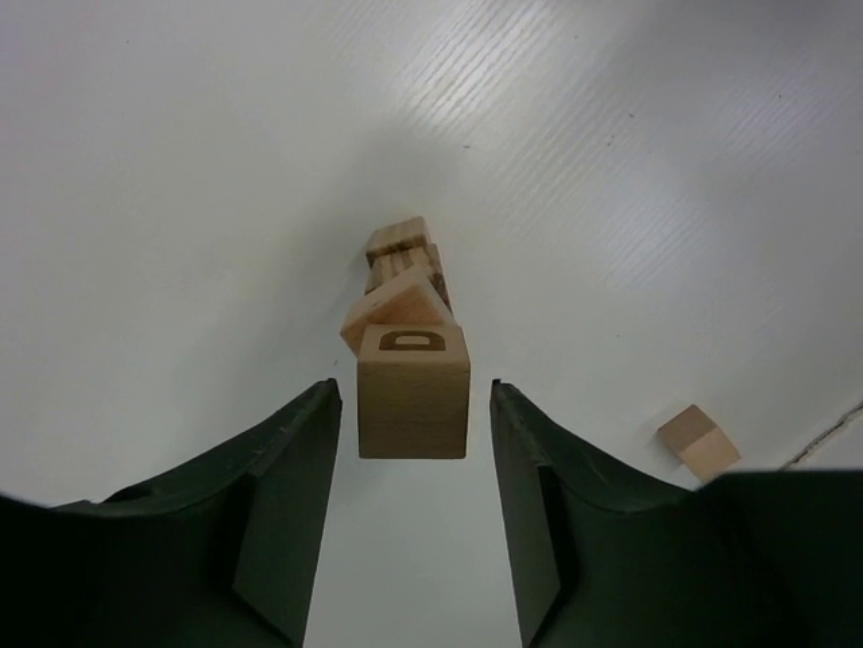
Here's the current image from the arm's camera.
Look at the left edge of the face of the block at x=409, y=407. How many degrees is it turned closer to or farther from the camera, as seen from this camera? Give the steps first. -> Normal (right, down, forward): [-0.06, 0.29, -0.96]
Result: farther by 6°
